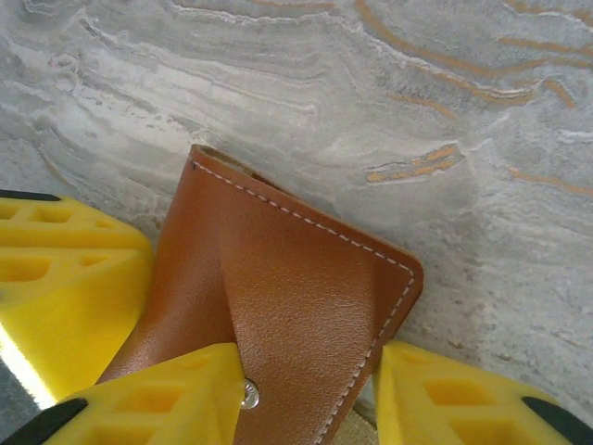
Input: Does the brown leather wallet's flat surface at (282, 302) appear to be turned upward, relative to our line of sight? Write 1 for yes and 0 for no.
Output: 0
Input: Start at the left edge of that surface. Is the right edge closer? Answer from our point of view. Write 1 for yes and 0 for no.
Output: 1
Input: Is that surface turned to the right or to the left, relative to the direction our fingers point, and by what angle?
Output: To the left by 11°.
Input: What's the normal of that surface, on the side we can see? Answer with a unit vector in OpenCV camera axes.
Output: [-0.19, 0.08, -0.98]
